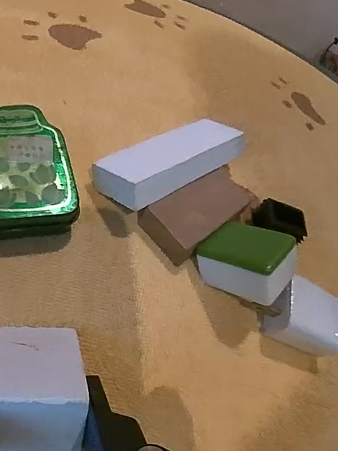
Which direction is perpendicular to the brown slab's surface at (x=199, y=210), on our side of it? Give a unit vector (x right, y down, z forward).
x=0.39, y=-0.52, z=-0.76

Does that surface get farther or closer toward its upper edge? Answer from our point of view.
farther

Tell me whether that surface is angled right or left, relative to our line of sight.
right

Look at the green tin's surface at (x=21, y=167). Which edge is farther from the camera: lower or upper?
the upper edge

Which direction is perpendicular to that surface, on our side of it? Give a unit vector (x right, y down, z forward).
x=0.39, y=-0.48, z=-0.79

